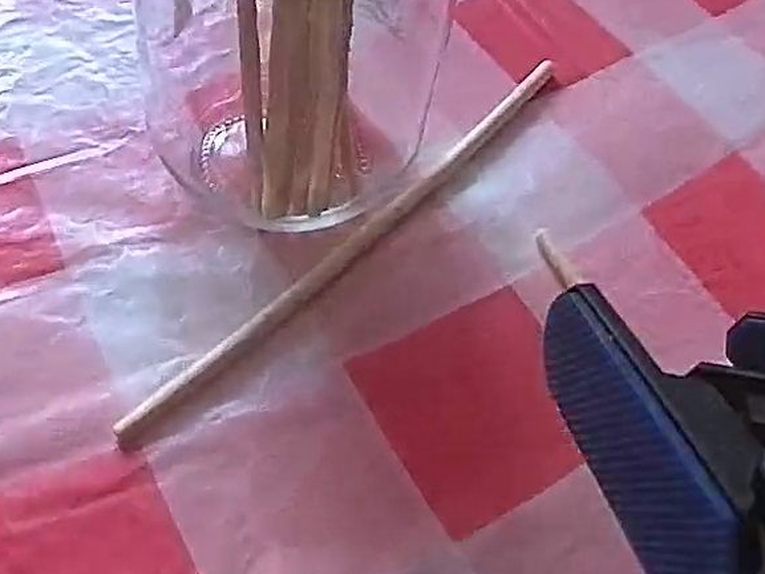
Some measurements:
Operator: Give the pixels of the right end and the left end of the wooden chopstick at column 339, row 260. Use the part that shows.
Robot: column 552, row 66 and column 113, row 438
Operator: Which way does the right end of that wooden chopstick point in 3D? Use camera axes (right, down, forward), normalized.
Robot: x=0.64, y=-0.59, z=0.49
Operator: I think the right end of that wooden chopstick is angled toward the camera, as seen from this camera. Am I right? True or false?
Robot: False.
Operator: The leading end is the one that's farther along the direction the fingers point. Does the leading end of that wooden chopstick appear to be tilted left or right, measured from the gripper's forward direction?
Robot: Right.
